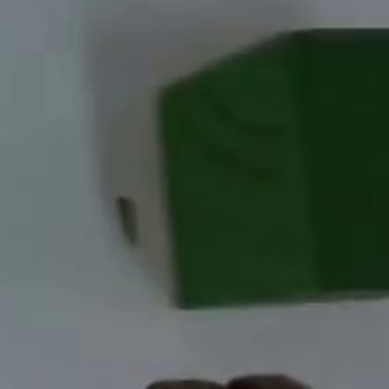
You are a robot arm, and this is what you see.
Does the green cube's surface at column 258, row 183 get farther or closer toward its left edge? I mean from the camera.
Farther
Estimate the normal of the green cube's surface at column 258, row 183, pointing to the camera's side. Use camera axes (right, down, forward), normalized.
(-0.89, 0.05, -0.46)
